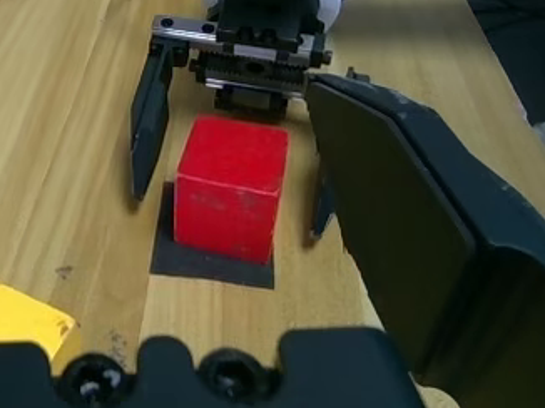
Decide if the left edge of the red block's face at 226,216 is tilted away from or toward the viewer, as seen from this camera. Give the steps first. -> Normal (right, down, forward): x=-0.14, y=0.68, z=-0.72
Result: away from the viewer
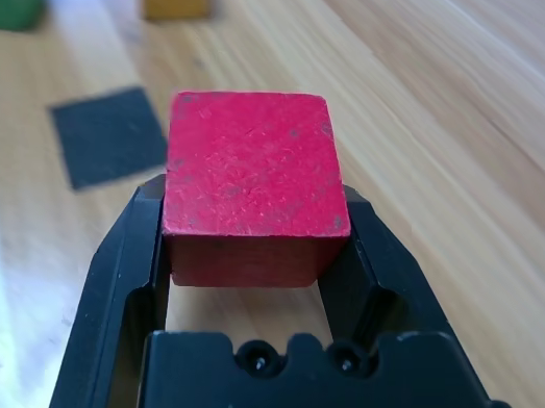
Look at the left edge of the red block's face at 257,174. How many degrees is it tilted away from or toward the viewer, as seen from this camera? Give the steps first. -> Normal (right, down, forward): x=0.21, y=-0.44, z=-0.87
Result: 12 degrees toward the viewer
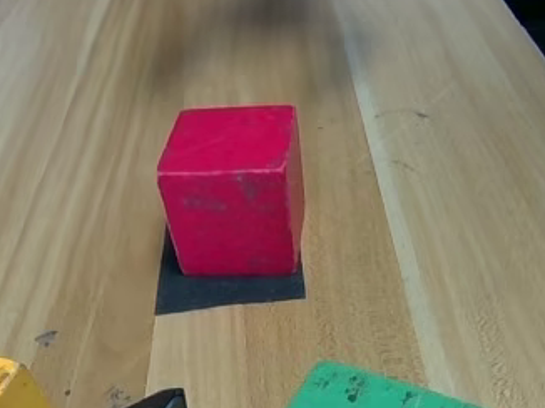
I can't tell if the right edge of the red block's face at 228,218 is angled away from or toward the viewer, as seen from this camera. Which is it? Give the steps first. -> Normal (right, down, forward): x=-0.09, y=0.56, z=-0.82
Result: toward the viewer
